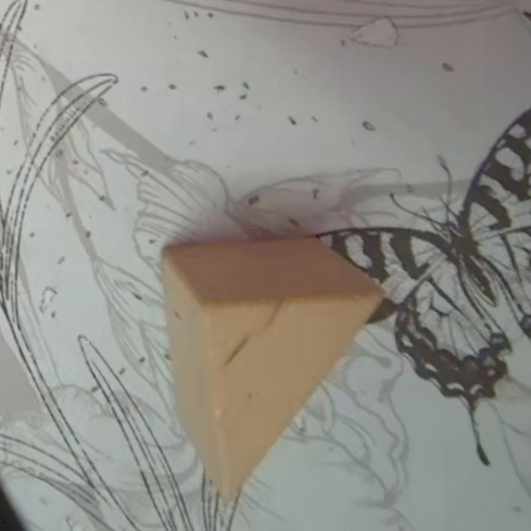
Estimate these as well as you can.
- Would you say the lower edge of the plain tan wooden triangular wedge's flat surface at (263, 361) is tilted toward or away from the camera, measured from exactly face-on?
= away
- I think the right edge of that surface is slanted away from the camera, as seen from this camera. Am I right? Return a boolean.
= true
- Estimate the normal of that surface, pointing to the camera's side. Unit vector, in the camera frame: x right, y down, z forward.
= (0.37, 0.37, -0.85)
